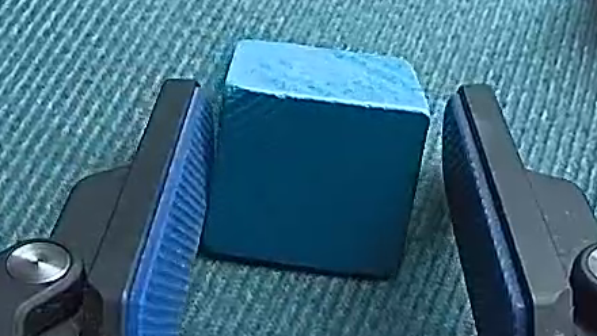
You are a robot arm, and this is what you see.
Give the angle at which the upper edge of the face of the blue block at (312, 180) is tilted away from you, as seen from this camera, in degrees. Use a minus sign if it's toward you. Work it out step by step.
Normal (right, down, forward): [-0.02, 0.42, -0.91]
Result: -25
